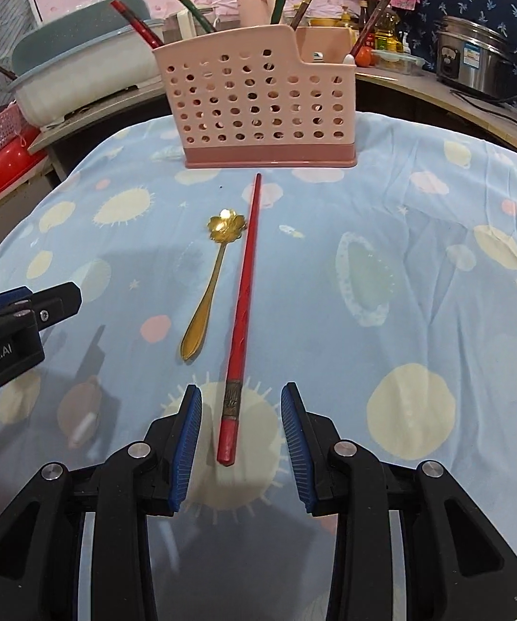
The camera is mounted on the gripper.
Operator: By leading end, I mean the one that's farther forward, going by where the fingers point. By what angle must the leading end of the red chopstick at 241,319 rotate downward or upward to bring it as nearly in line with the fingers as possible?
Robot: turn it 40° downward
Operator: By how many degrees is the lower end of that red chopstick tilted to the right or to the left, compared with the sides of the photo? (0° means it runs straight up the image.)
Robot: 7° to the left
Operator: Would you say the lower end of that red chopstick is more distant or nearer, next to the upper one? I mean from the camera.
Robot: nearer
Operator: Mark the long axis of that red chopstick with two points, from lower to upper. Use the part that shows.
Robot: 224,465 and 259,173
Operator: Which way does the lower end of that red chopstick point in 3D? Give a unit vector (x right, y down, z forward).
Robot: (-0.06, 0.80, -0.60)
